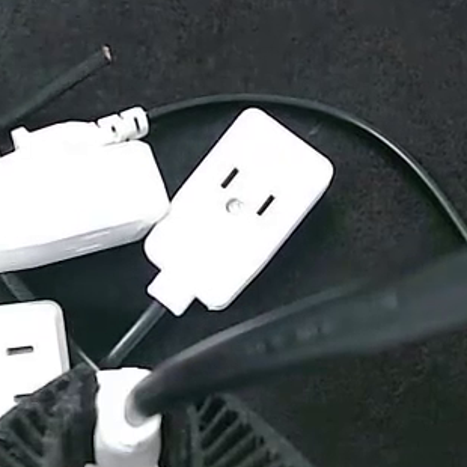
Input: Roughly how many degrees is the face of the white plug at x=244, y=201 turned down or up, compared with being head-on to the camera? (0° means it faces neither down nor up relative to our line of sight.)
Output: 17 deg up
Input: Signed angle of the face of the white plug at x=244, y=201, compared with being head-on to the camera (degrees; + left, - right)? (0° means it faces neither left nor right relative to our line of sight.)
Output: 2
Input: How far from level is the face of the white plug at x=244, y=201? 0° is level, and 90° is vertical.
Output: 5 deg
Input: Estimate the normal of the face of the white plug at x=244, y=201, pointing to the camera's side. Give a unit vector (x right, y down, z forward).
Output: [-0.05, -0.25, -0.97]
